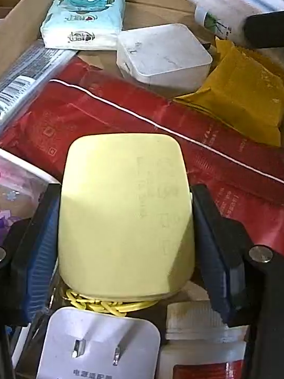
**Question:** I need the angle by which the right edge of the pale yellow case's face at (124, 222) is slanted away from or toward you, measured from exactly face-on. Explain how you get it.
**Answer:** Normal (right, down, forward): (0.06, -0.32, -0.95)
Result: 0°

